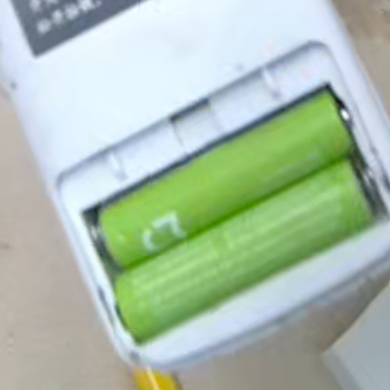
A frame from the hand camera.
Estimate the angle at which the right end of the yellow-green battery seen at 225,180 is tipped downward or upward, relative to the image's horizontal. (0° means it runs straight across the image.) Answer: 29° up
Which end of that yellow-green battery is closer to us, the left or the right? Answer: right
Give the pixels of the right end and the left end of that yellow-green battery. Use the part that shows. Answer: 342,116 and 105,247
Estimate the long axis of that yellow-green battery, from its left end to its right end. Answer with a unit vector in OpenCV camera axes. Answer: x=0.87, y=-0.43, z=-0.24
